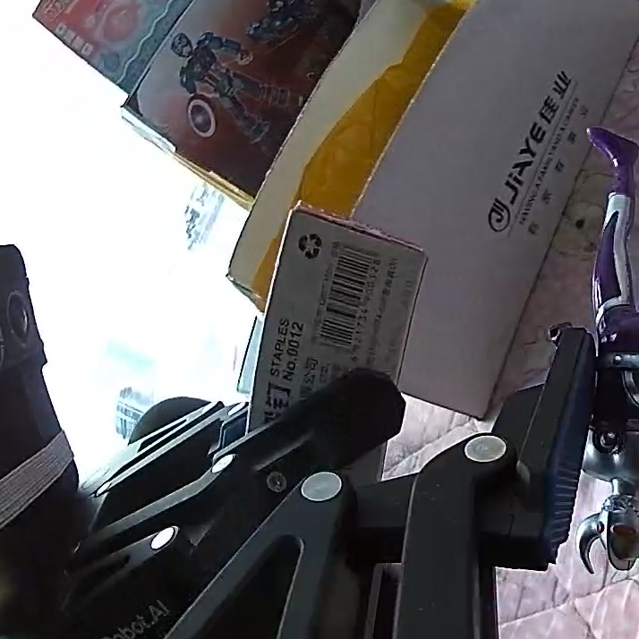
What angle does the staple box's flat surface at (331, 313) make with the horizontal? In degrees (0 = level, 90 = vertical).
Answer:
76 deg
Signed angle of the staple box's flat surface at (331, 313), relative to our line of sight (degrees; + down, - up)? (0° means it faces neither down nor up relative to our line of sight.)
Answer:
11
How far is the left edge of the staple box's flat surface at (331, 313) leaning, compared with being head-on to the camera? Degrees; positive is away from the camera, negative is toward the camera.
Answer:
-5
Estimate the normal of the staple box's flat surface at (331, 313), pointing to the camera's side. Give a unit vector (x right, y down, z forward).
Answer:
[0.06, 0.21, -0.98]
